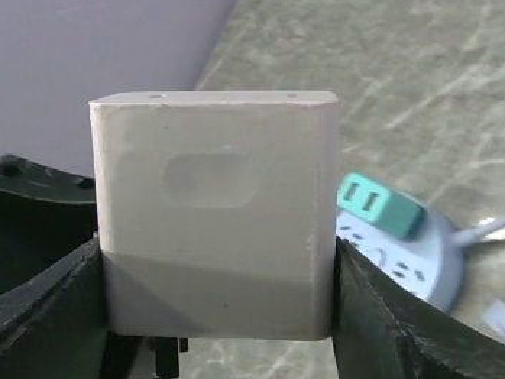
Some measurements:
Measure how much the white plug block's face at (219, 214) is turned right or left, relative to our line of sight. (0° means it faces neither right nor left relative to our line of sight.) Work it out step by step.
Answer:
Normal (right, down, forward): x=-0.07, y=0.25, z=-0.96
Result: Left by 8°.
